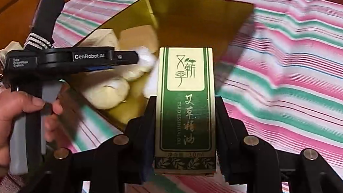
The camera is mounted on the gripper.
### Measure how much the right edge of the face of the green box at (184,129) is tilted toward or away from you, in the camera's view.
0°.

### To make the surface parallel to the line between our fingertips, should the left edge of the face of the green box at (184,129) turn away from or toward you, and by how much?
0°.

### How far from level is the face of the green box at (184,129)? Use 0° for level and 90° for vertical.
29°.

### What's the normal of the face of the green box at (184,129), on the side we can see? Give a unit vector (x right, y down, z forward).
x=-0.06, y=-0.22, z=-0.97

